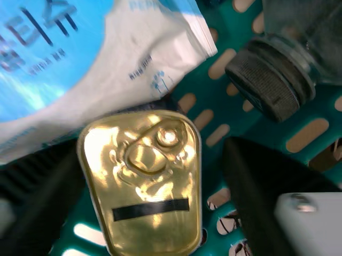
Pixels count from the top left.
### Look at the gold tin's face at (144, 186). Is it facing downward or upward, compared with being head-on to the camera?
Downward

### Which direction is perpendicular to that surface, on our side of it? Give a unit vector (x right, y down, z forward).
(0.11, 0.41, -0.90)

